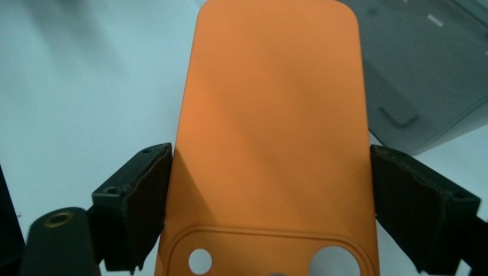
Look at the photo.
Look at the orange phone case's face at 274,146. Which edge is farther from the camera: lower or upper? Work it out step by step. Normal (right, down, forward): [-0.02, -0.32, -0.95]
Result: upper
